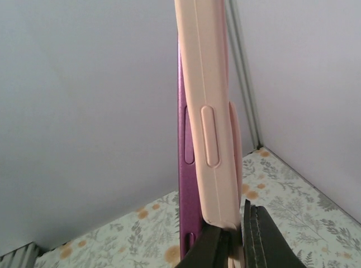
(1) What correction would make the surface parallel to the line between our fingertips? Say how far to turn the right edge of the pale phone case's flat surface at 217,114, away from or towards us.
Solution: turn it towards us by 5°
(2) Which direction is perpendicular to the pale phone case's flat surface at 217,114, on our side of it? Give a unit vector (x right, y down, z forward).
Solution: x=-0.16, y=0.17, z=-0.97
